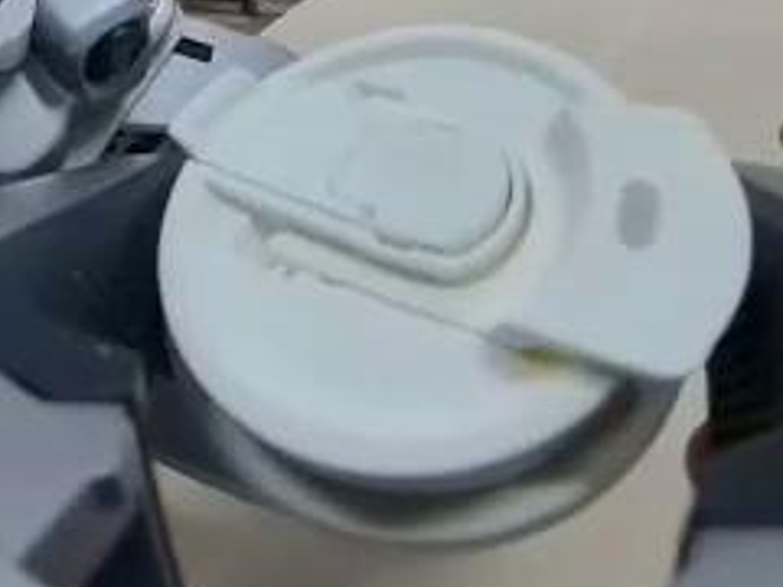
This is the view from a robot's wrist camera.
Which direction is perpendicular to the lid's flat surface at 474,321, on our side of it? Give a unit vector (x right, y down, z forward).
[-0.14, -0.22, -0.97]
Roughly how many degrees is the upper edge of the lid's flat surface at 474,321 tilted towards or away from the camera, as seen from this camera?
10 deg away from the camera
